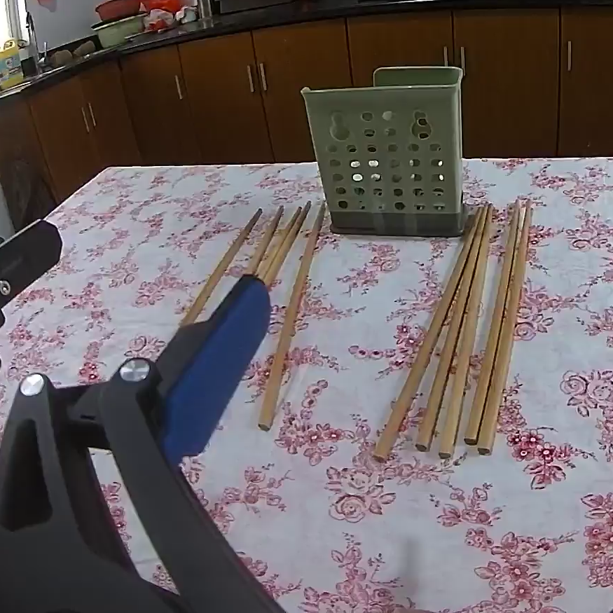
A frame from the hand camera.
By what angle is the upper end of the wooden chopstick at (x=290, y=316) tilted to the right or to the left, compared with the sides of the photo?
15° right.

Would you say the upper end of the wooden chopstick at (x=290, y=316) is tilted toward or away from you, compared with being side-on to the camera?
Away.

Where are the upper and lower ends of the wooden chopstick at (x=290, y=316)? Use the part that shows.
(x=323, y=203) and (x=264, y=430)

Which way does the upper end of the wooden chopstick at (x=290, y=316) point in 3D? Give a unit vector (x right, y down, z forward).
(0.18, -0.70, 0.69)

